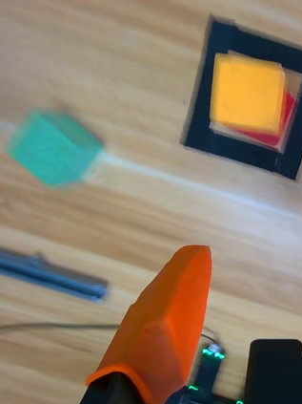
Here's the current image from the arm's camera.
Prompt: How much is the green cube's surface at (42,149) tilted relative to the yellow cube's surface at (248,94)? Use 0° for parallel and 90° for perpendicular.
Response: 2 deg

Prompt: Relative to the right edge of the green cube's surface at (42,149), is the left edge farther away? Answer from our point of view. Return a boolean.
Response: True

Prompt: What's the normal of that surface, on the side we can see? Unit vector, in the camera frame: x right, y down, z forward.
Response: x=-0.37, y=0.16, z=-0.92

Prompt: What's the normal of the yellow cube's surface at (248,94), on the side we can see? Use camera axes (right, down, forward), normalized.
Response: x=-0.39, y=0.14, z=-0.91

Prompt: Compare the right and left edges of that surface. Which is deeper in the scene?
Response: Left

